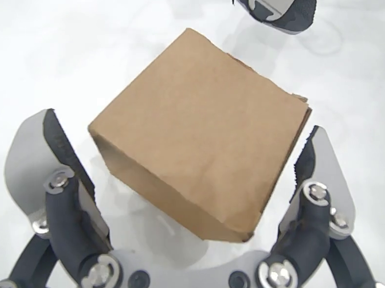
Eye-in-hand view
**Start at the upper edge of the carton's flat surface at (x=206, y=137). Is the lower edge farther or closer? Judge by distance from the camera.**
Closer

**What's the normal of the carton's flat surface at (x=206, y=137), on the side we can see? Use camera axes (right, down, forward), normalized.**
(0.17, -0.33, -0.93)

